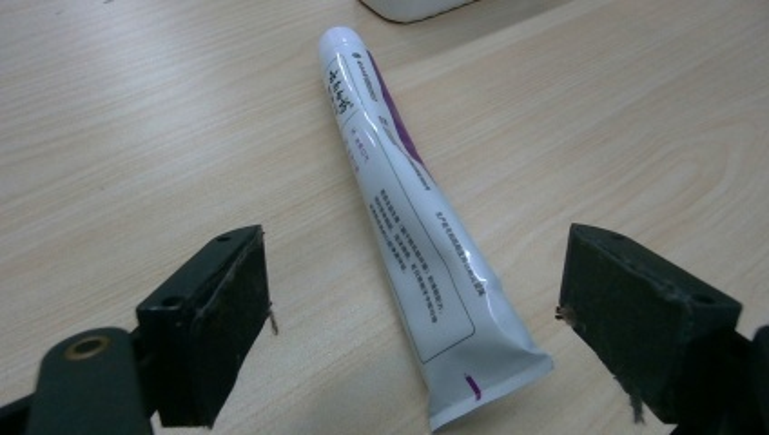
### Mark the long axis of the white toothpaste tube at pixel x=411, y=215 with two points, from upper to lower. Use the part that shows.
x=328, y=30 and x=496, y=404

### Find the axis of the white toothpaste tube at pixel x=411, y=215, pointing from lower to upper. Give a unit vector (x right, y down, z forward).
[-0.32, -0.80, 0.51]

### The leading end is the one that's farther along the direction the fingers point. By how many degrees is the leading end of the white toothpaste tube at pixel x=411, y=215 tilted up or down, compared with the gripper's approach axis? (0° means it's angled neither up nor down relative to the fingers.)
Up by 40°.

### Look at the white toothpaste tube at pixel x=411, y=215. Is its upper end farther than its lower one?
Yes.

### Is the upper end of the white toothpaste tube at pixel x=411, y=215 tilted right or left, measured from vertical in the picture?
Left.

